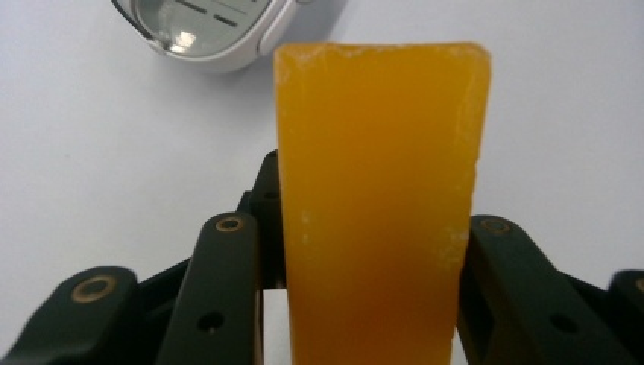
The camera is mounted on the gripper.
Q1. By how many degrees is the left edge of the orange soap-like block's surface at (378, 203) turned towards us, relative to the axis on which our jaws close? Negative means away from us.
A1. 0

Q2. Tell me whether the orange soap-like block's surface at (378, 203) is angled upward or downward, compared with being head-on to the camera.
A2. down

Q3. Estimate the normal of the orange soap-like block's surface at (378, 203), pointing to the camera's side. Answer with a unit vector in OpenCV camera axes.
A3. (0.00, 0.27, -0.96)

